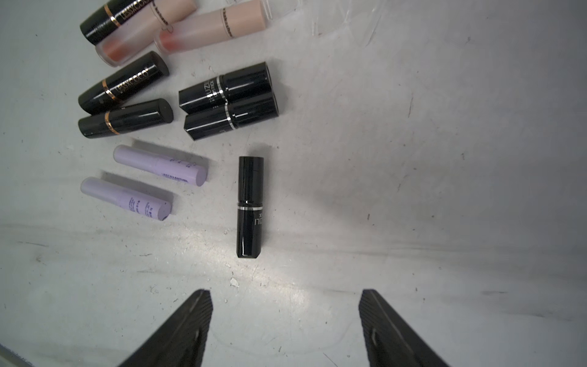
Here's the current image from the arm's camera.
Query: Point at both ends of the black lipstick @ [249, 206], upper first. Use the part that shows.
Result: [251, 156] and [248, 258]
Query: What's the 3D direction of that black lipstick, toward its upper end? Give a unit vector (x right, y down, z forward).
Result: (0.04, -1.00, -0.03)
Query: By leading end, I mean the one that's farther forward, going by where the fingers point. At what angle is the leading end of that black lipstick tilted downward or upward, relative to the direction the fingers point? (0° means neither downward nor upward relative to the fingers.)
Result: up by 66 deg
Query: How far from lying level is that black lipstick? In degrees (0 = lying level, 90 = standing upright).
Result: 1 deg
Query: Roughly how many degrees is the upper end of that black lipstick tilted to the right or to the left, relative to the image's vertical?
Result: right by 2 deg
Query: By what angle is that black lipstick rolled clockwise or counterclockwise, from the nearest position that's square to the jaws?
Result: CW by 2 deg
